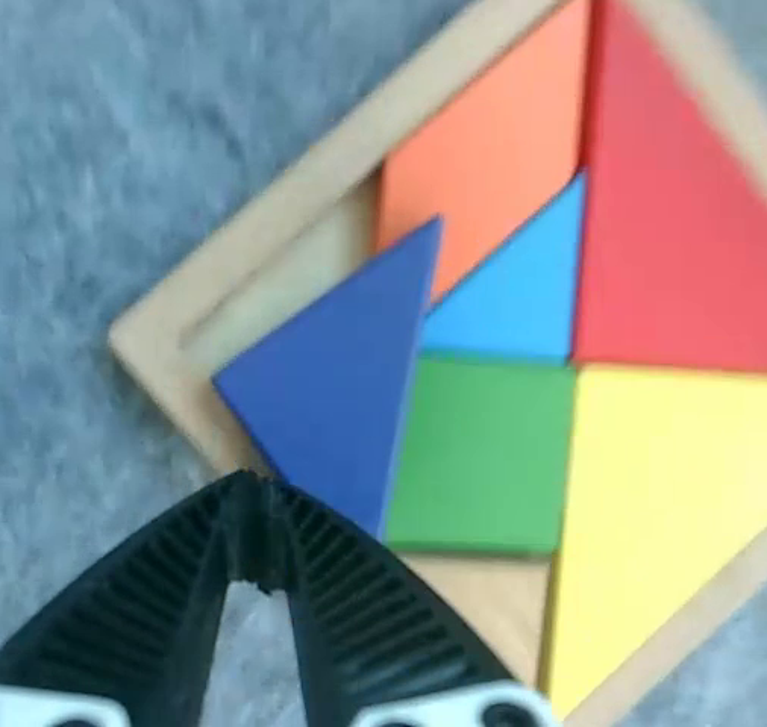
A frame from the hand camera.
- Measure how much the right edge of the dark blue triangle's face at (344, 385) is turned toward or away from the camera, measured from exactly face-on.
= Away from the camera by 3 degrees.
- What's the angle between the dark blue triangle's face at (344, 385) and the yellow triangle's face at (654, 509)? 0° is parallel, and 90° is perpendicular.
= 9 degrees.
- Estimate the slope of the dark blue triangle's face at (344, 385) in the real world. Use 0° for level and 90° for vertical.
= 6 degrees.
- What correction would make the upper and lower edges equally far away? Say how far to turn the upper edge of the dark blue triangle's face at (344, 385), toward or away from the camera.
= 0 degrees.
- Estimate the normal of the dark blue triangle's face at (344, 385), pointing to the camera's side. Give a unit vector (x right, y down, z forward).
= (0.10, -0.04, -0.99)
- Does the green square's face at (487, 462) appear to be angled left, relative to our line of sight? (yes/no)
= No.
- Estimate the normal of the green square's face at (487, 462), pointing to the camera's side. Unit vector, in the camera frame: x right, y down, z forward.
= (0.19, 0.07, -0.98)
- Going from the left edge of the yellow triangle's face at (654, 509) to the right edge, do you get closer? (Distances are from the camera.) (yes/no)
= No.
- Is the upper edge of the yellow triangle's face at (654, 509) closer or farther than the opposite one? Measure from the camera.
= Closer.
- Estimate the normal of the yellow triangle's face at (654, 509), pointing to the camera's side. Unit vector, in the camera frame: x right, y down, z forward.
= (0.22, 0.07, -0.97)
